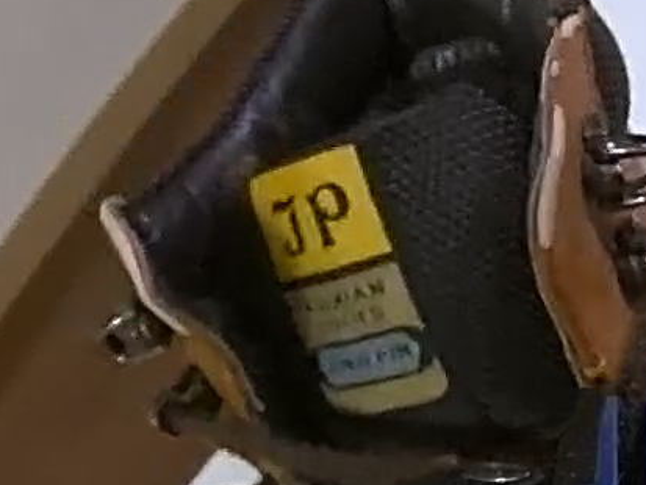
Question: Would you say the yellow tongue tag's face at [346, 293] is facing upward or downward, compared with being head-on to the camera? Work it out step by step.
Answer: Normal (right, down, forward): x=-0.52, y=0.26, z=-0.81
Result: Downward.

